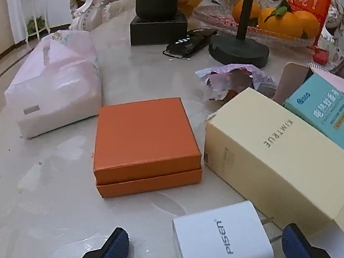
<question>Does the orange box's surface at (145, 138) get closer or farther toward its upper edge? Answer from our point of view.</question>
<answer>farther</answer>
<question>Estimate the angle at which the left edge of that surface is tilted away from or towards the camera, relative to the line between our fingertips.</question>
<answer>towards by 6°</answer>
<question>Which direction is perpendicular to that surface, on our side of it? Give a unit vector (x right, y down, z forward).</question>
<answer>(0.00, -0.74, -0.67)</answer>
